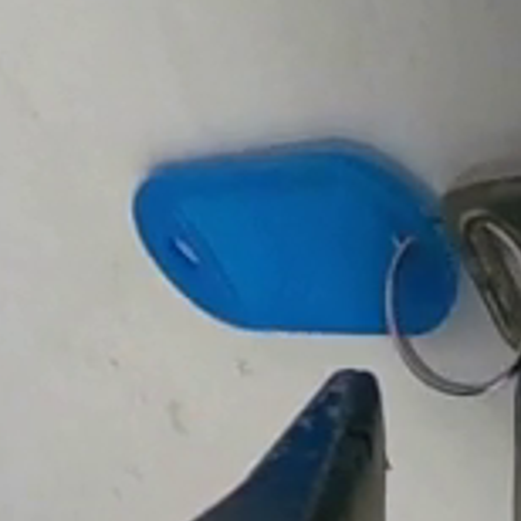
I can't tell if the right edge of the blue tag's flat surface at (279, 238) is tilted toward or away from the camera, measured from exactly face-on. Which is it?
toward
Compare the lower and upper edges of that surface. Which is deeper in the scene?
lower
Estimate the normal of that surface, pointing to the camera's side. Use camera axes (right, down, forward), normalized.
[-0.62, 0.59, -0.51]
